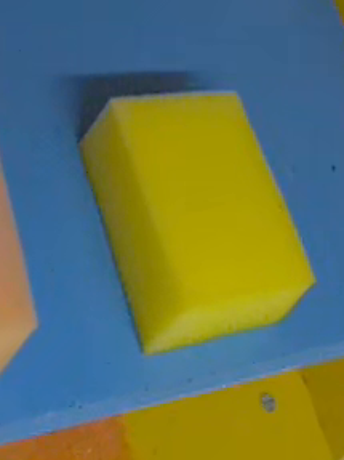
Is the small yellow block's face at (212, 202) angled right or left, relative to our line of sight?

right

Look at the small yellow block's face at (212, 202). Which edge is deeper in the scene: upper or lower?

the upper edge

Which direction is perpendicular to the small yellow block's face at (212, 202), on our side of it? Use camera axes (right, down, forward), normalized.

x=0.49, y=-0.51, z=-0.71

